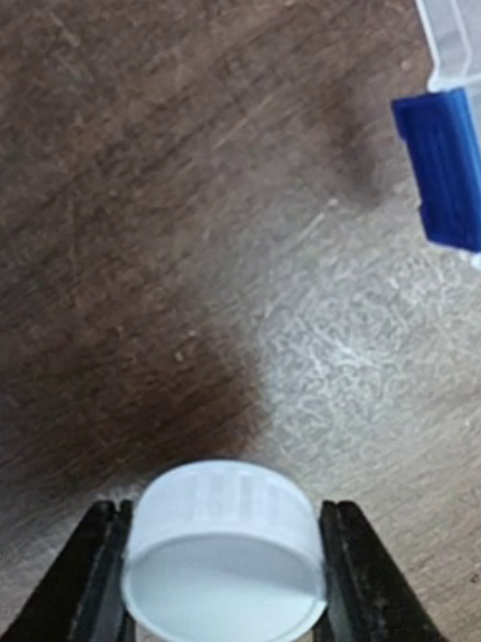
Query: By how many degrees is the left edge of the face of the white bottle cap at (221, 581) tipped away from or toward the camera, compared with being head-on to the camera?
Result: 3 degrees away
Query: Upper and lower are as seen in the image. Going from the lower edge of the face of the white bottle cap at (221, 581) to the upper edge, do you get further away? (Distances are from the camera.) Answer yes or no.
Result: no
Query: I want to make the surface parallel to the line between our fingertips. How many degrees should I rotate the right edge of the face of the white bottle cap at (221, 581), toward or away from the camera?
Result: turn it 2 degrees away from the camera
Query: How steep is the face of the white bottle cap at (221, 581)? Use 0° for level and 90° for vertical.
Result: 12 degrees
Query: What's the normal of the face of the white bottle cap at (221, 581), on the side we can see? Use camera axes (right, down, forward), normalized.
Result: [0.00, 0.40, -0.92]
